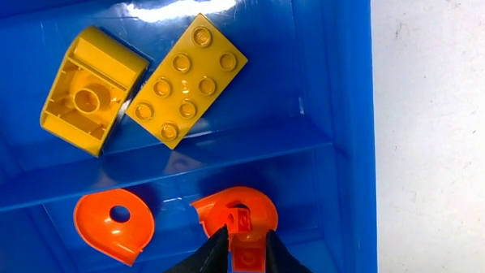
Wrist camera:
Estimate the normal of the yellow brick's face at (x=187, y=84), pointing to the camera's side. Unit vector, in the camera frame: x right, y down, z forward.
[0.05, 0.25, -0.97]
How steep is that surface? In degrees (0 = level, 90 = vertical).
1°
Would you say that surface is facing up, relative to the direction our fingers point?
yep
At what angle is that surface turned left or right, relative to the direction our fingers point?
right by 7°
